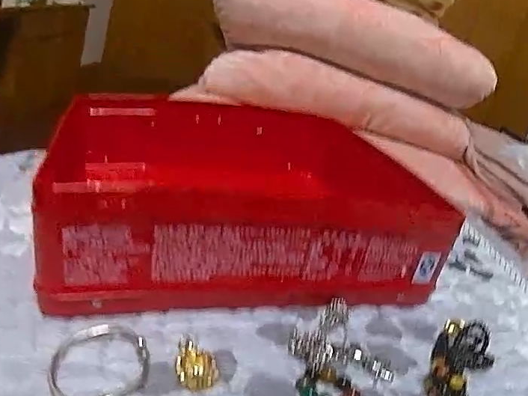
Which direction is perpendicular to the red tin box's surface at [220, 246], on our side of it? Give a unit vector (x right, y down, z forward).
(0.28, 0.39, -0.88)
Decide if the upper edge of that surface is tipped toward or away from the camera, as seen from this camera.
toward
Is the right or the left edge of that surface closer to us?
left
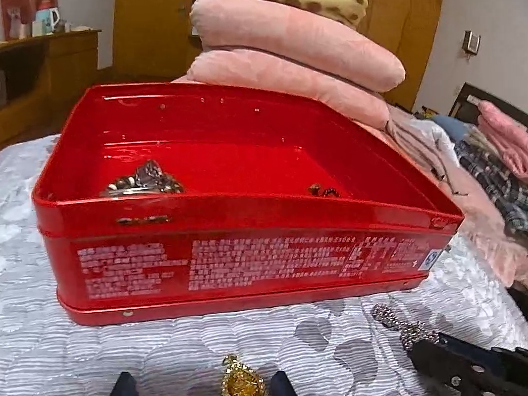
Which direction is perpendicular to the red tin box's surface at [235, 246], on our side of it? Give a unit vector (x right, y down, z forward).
(0.35, 0.53, -0.77)
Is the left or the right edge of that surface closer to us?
left
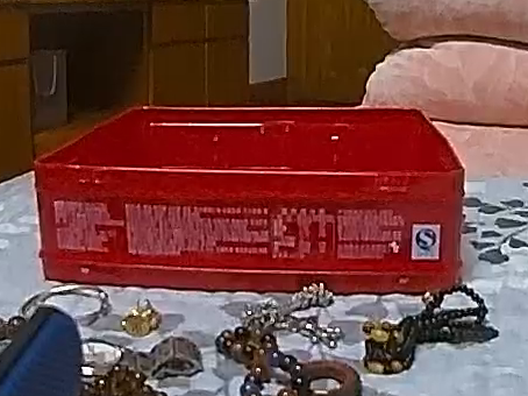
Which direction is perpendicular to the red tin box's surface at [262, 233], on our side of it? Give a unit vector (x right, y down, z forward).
(-0.10, 0.25, -0.96)
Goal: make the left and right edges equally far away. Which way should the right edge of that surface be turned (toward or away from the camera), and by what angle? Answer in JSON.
{"turn": "away", "degrees": 6}
